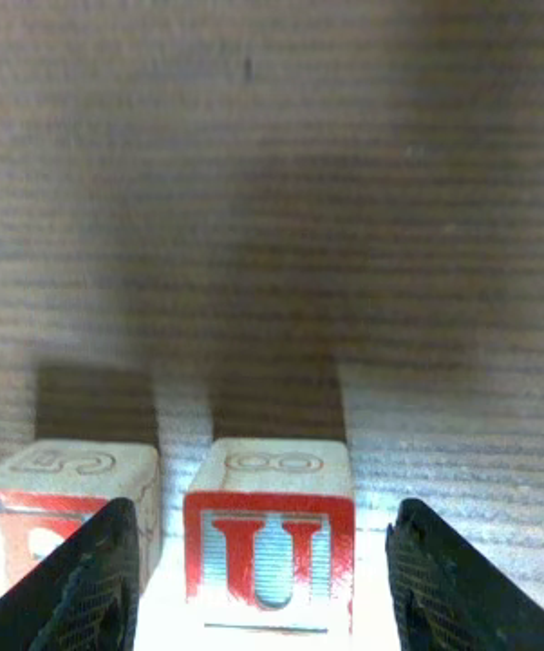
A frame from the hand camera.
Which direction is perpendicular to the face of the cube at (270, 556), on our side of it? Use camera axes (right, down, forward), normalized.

(-0.01, -0.02, -1.00)

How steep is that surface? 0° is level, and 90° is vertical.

9°.

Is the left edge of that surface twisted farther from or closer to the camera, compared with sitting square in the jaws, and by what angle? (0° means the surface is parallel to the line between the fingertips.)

2° farther.

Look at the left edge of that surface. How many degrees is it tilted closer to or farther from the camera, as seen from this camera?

1° farther.

